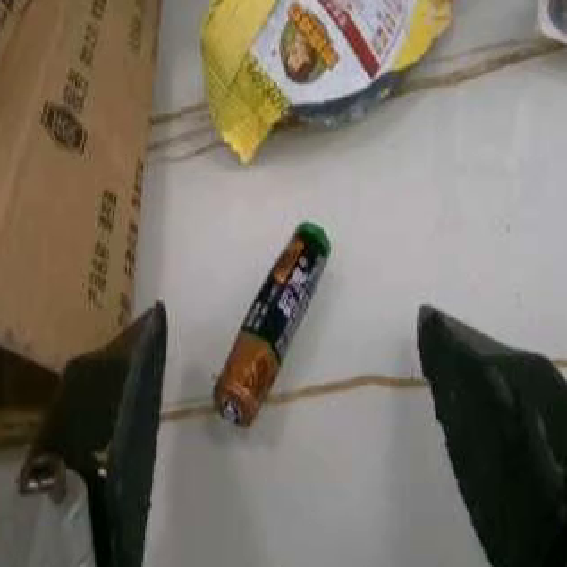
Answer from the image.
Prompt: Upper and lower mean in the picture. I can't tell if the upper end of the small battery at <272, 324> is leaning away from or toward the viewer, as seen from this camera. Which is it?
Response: away

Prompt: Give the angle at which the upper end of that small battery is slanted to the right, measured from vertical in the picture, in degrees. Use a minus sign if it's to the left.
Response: 25

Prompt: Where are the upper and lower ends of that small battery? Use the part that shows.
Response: <318, 226> and <228, 420>

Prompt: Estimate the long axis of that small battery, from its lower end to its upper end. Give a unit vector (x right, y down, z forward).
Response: x=0.43, y=-0.69, z=0.58

